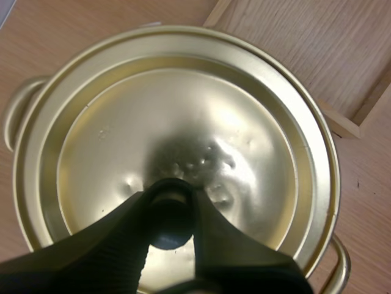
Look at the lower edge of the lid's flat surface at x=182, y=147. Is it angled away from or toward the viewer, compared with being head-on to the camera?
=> away from the viewer
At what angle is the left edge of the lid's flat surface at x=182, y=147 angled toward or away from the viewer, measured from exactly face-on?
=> 4 degrees away from the viewer
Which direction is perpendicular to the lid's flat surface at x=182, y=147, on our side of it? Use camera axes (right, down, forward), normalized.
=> [-0.02, 0.15, -0.99]
